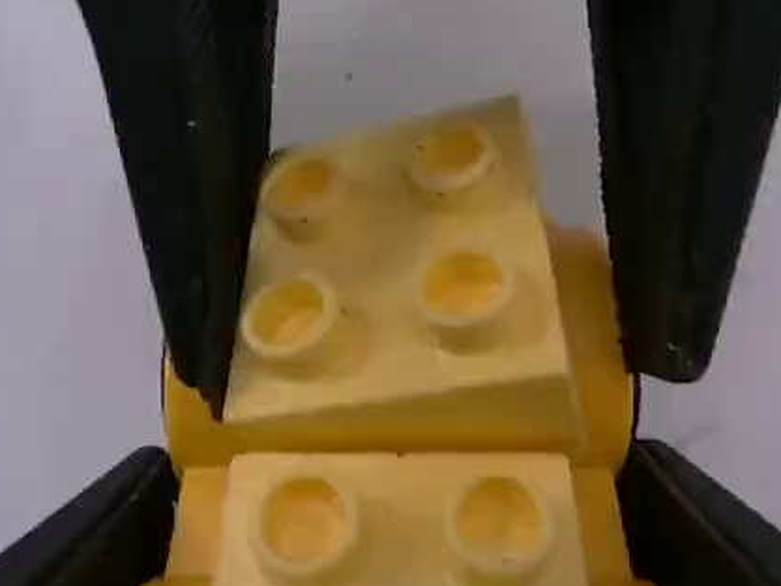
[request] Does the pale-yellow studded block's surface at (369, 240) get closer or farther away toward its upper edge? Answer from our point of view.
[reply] Farther away.
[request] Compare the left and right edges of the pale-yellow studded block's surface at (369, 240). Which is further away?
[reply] Left.
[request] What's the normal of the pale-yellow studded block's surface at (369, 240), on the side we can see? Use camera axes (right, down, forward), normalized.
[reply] (-0.21, -0.41, -0.89)
